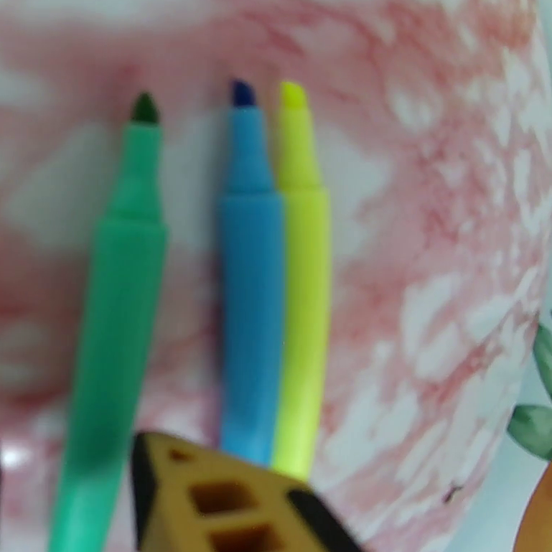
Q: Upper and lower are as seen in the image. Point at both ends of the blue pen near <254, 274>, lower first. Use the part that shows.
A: <245, 466> and <240, 80>
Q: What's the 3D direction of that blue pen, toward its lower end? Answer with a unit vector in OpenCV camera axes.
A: [0.02, 0.98, 0.20]
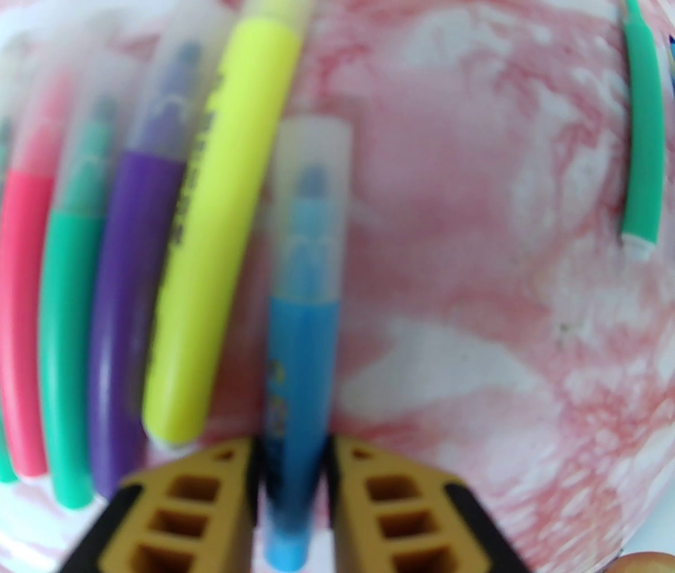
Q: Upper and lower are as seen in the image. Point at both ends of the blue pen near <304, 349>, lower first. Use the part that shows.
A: <285, 571> and <319, 116>
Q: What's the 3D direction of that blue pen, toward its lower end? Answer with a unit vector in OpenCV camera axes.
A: [-0.08, 0.98, 0.16]
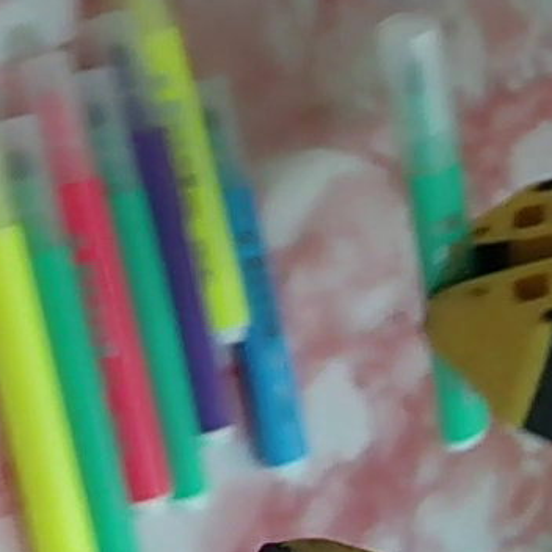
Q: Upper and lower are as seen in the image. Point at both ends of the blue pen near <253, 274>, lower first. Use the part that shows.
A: <282, 467> and <216, 80>
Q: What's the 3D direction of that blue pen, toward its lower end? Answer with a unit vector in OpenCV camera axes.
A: [0.18, 0.98, 0.13]
